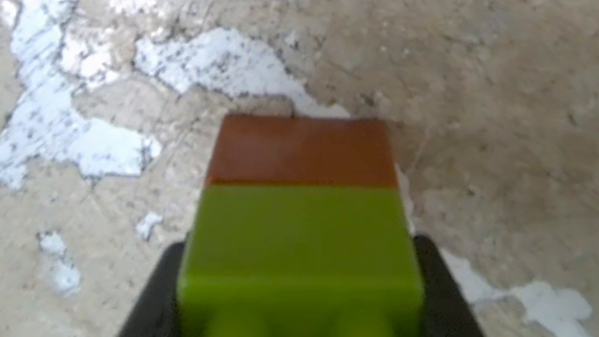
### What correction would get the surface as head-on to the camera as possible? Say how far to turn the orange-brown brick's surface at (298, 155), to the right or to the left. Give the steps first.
Normal (right, down, forward): (0.02, -0.78, -0.62)
Result: Turn it 2 degrees left

